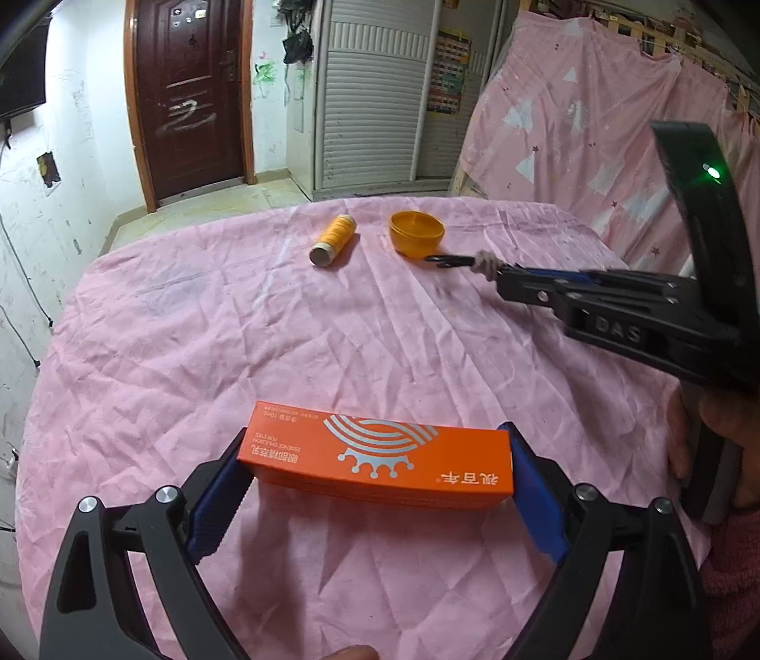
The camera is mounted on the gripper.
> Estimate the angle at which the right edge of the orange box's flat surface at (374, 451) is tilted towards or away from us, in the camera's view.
3° away
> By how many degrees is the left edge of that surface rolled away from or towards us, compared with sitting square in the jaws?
2° towards
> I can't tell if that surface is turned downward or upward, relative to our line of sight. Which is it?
up
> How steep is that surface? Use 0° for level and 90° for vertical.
4°
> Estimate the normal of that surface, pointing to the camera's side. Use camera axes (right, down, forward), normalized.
[0.06, -0.70, -0.71]
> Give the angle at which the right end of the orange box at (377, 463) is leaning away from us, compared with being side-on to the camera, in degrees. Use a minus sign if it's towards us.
0
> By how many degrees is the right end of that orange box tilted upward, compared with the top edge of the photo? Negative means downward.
-8
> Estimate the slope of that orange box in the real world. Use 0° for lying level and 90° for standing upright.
3°
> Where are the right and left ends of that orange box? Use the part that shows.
(514, 475) and (242, 435)
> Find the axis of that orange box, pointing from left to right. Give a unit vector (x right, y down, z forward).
[0.99, 0.13, -0.05]
